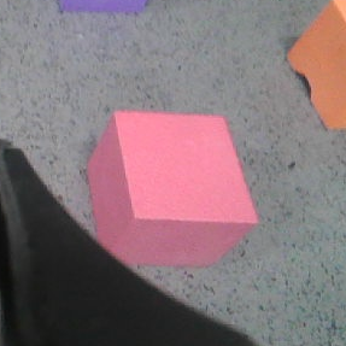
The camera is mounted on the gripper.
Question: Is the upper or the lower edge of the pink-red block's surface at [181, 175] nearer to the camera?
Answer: the lower edge

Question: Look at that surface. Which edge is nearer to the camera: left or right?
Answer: the left edge

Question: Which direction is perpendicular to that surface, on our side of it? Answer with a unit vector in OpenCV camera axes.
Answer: (0.33, -0.48, -0.81)

